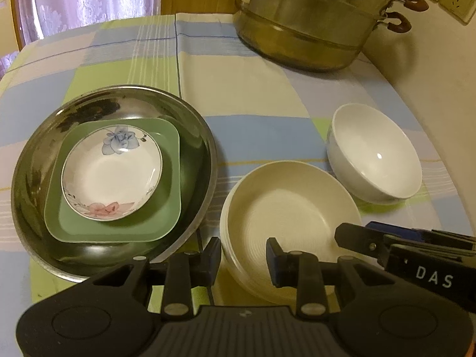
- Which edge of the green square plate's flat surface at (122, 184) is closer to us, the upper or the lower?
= The lower edge
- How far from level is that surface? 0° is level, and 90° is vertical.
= 2 deg
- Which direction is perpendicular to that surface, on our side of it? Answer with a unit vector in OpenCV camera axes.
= (0.18, -0.47, -0.86)
